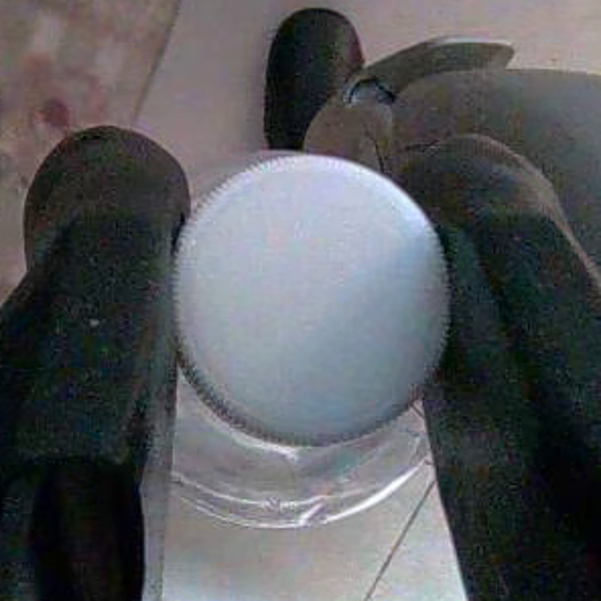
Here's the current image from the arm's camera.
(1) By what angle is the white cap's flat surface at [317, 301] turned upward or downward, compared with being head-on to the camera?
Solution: downward by 2 degrees
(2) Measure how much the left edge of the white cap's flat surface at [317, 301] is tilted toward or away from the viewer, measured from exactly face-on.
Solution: toward the viewer by 5 degrees
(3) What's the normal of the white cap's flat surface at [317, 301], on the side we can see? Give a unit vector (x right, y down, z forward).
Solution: x=0.07, y=0.03, z=-1.00
